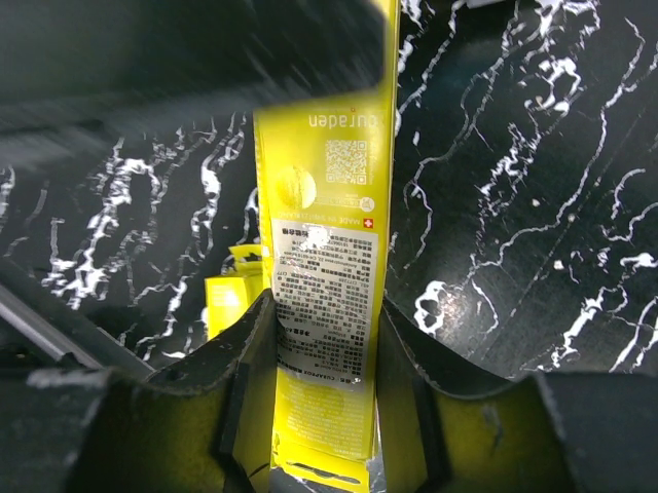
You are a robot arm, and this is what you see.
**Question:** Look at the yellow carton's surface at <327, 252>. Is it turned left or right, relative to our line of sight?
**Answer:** left

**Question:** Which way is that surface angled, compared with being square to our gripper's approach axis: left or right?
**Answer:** left

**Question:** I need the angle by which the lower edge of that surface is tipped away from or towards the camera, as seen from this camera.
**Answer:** 17 degrees away from the camera

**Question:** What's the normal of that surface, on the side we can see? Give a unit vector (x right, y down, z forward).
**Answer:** [-0.31, 0.27, -0.91]

